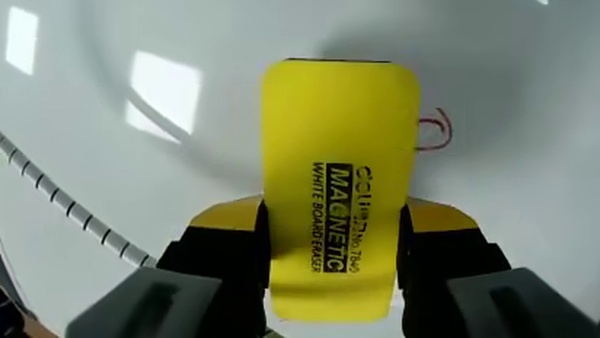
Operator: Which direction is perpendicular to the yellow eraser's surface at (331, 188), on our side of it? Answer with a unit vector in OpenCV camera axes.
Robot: x=-0.12, y=0.32, z=-0.94
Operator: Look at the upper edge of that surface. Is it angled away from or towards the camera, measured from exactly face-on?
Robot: towards
